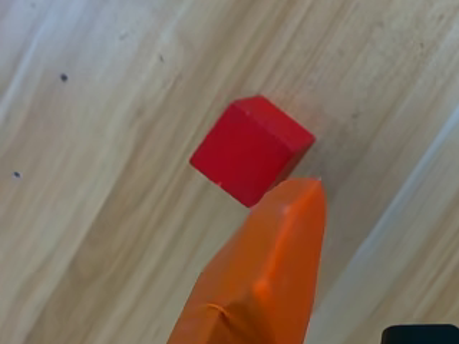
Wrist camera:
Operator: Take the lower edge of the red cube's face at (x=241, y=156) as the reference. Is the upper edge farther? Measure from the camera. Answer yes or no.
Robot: no
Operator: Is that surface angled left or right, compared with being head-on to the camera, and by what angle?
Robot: left by 22°
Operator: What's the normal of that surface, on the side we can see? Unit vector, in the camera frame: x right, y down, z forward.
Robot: [-0.39, 0.19, -0.90]
